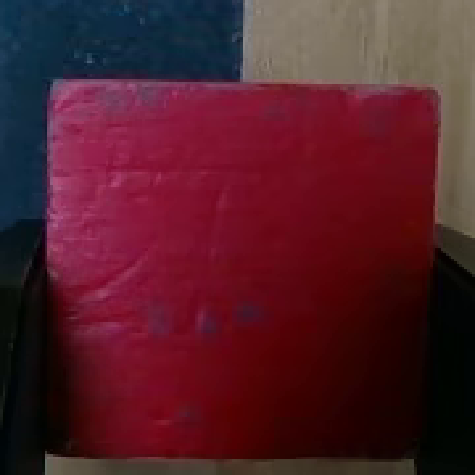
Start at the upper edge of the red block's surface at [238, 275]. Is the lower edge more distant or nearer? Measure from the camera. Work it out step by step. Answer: Normal (right, down, forward): [0.13, 0.14, -0.98]
Result: more distant
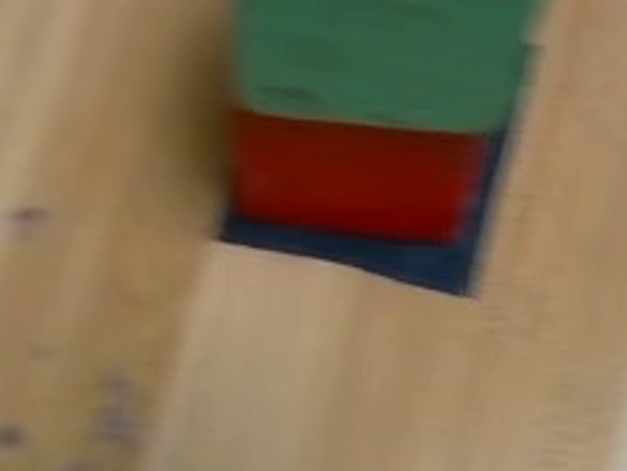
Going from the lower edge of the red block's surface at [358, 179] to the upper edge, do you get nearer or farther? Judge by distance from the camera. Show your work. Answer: Normal (right, down, forward): [-0.17, 0.81, -0.56]
Result: nearer
